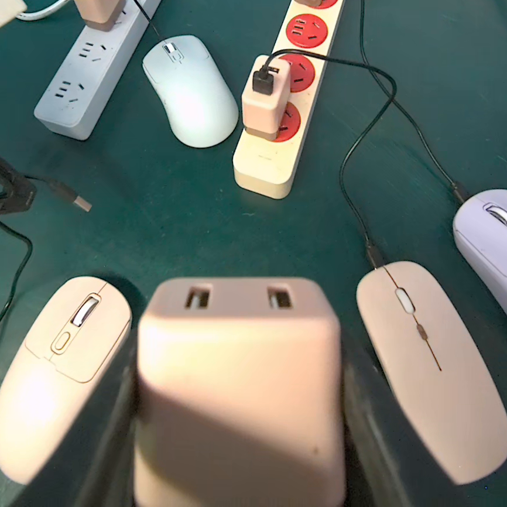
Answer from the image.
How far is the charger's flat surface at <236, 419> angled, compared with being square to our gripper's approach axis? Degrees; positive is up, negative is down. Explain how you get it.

Normal (right, down, forward): x=0.06, y=0.24, z=-0.97
Fingers: x=-0.04, y=-0.66, z=0.75
Result: 28

